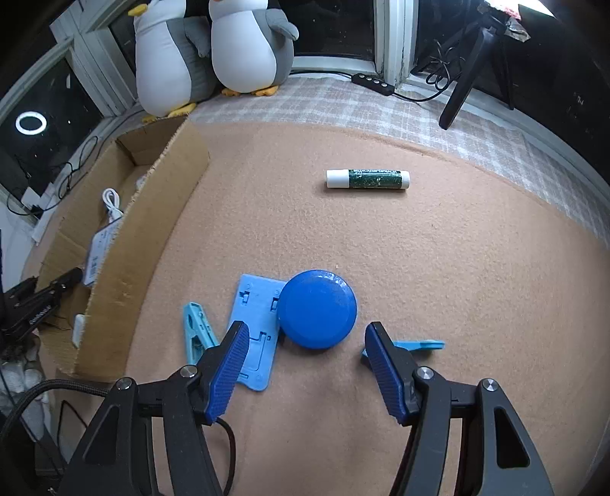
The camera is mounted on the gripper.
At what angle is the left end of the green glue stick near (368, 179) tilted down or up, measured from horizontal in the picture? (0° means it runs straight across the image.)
up by 1°
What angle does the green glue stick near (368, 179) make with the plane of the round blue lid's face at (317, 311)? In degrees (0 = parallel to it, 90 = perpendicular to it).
5°
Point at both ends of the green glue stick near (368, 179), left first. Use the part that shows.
(326, 179) and (409, 181)
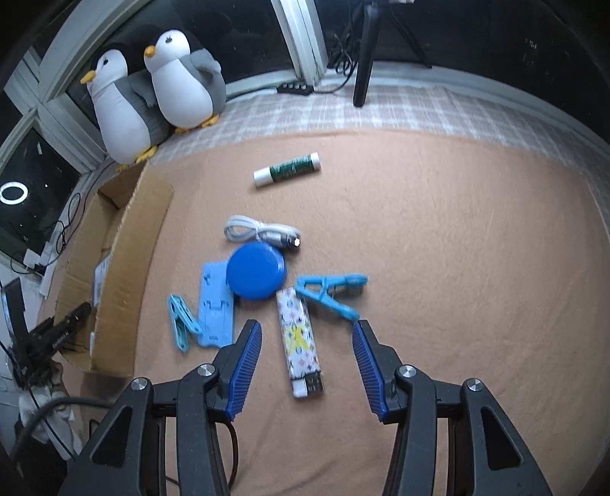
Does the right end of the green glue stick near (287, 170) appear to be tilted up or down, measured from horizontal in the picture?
up
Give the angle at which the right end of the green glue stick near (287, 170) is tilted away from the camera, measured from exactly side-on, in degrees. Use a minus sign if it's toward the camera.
-5
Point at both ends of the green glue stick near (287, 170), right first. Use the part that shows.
(320, 160) and (254, 180)
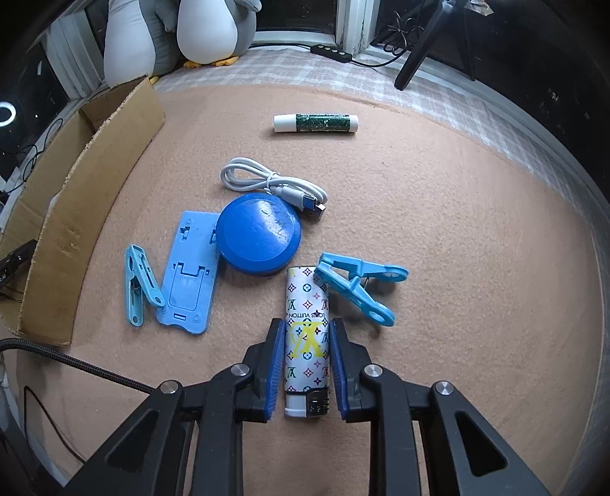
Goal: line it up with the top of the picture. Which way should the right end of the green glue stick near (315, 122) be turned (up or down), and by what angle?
turn it down by 1°
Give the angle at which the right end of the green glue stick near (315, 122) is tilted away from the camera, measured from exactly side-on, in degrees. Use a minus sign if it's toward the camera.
4
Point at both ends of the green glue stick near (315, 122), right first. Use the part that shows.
(358, 123) and (273, 125)
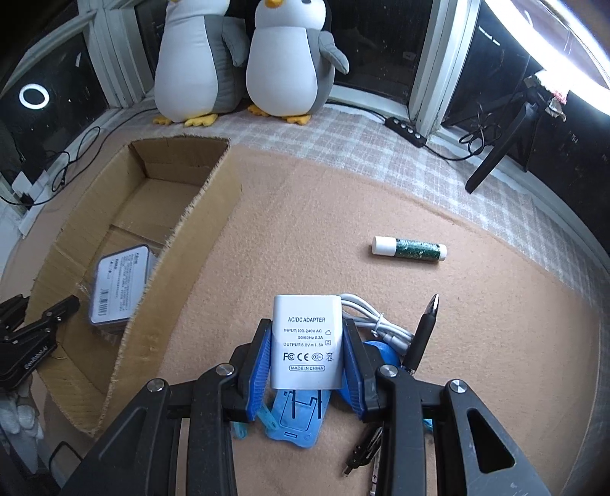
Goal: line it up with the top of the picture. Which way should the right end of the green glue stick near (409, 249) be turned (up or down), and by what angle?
turn it up by 7°
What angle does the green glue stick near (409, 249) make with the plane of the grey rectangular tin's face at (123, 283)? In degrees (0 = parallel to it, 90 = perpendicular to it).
0°
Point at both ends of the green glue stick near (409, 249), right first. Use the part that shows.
(446, 254) and (371, 245)
